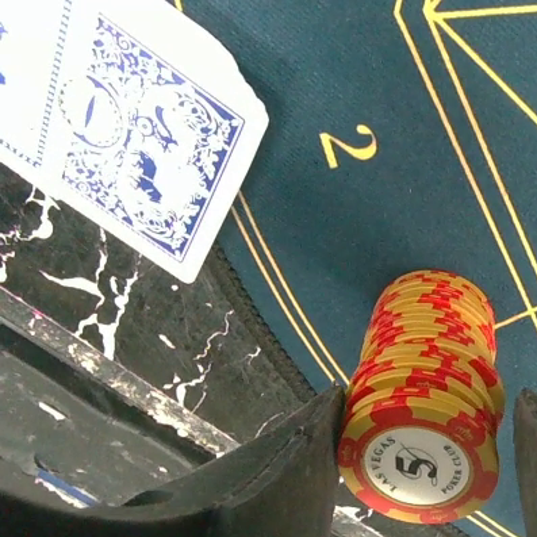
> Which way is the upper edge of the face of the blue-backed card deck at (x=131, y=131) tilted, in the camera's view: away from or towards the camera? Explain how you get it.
Normal (right, down, forward): [-0.43, 0.42, -0.80]
Result: Towards the camera
